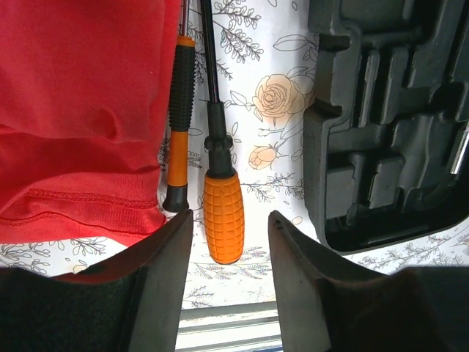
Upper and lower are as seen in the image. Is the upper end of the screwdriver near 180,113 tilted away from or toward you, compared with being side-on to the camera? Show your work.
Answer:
Ends: upper 187,0; lower 175,212
Axis, lower to upper (right, down, forward): (0.12, -0.92, -0.36)
Result: toward
